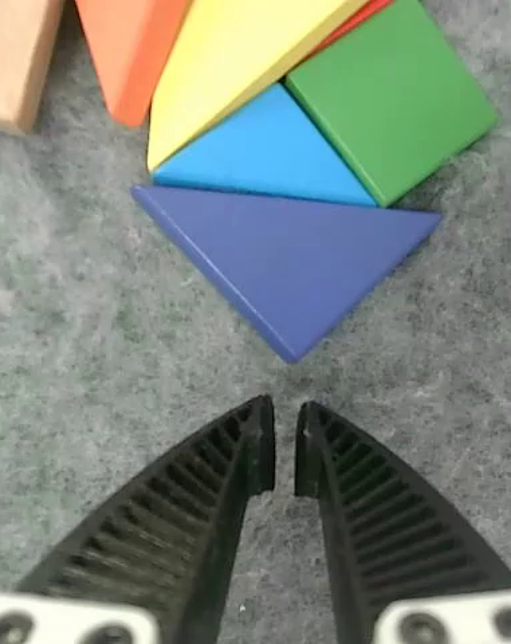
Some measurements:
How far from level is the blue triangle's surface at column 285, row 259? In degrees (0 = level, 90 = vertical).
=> 3°
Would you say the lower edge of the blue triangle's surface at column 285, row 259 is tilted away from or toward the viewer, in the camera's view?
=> Toward the viewer
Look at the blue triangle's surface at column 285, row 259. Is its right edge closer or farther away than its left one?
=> Farther away
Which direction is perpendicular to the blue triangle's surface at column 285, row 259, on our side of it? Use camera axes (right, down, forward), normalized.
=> x=0.13, y=-0.09, z=-0.99
